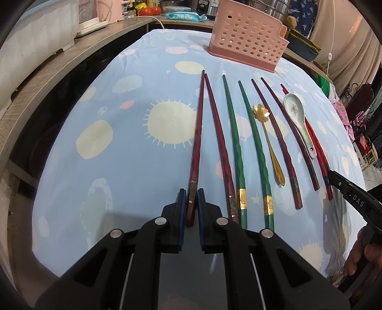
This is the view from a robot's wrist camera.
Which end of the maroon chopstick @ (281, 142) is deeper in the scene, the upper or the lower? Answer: Upper.
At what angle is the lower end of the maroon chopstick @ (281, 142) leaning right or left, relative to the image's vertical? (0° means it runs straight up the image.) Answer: 20° right.
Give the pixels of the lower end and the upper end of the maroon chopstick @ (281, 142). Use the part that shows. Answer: (299, 209) and (251, 79)
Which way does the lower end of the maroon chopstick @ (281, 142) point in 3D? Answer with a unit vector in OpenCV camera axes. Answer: [0.03, 0.88, -0.48]
